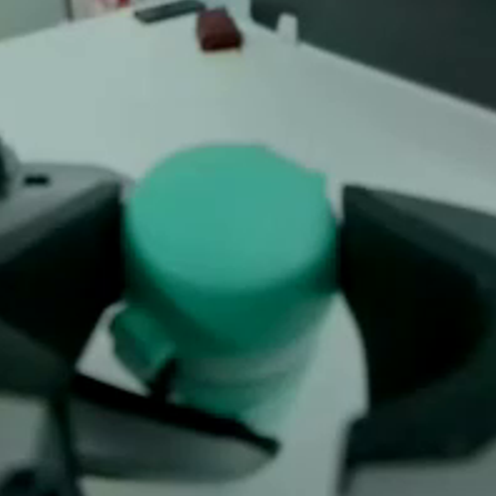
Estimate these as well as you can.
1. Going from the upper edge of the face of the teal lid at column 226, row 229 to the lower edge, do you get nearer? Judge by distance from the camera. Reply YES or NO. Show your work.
Normal (right, down, forward): x=0.06, y=-0.31, z=-0.95
Result: YES
